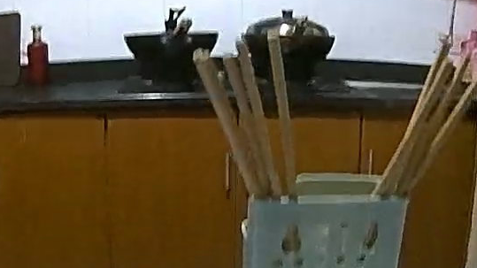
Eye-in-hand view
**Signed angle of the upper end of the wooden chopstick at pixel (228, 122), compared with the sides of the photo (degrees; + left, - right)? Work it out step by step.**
Ends: upper (198, 49); lower (255, 196)
Result: 21

